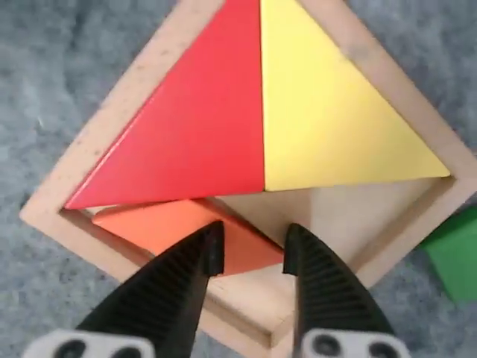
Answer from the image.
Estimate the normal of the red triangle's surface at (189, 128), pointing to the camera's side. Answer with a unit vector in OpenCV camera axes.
x=0.07, y=0.37, z=-0.93
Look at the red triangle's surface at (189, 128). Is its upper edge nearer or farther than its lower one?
Nearer.
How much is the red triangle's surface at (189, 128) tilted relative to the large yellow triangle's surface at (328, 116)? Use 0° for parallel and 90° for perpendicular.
2°.
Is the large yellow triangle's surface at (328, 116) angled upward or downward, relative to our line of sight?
Downward.
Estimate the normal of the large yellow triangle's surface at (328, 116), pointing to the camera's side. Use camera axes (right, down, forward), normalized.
x=0.03, y=0.38, z=-0.92
